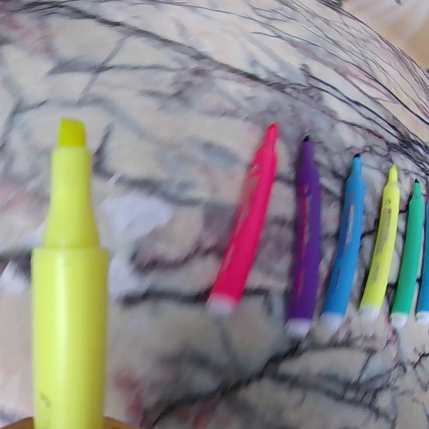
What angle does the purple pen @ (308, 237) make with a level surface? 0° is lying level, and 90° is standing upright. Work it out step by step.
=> Ends: upper (306, 136); lower (296, 338)
Axis, lower to upper (right, down, forward): (0.15, -0.88, 0.45)
Up: (0.24, -0.37, -0.90)
Result: 2 degrees
